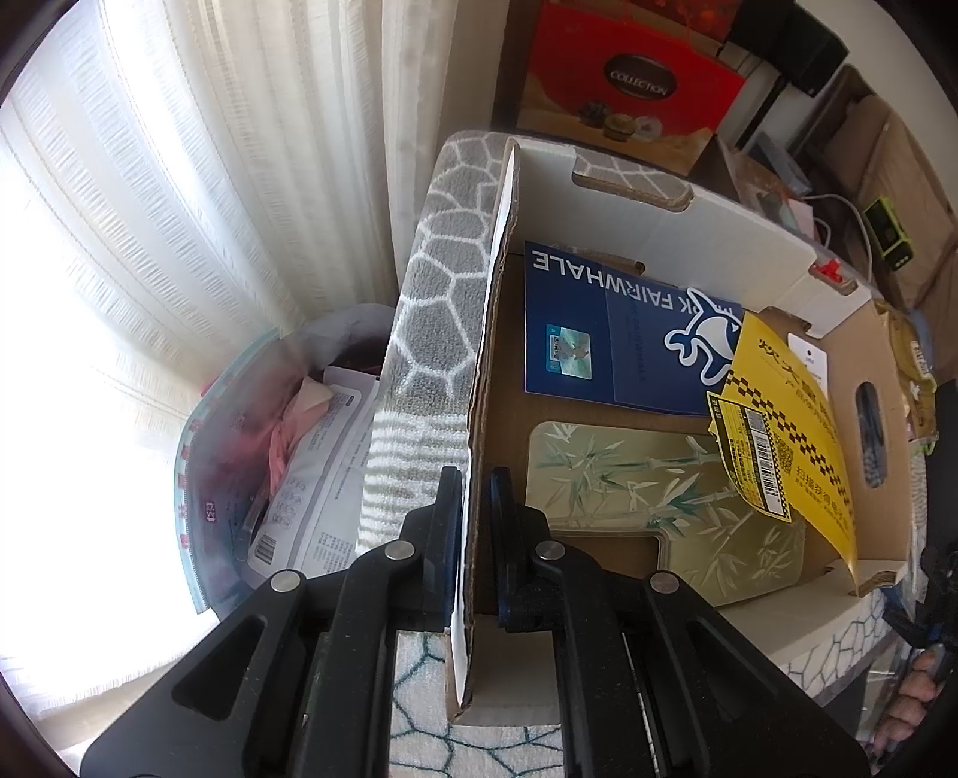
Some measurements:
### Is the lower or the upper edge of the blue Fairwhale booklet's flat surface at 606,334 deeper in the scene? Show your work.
Normal (right, down, forward): x=0.20, y=-0.29, z=-0.94
Result: upper

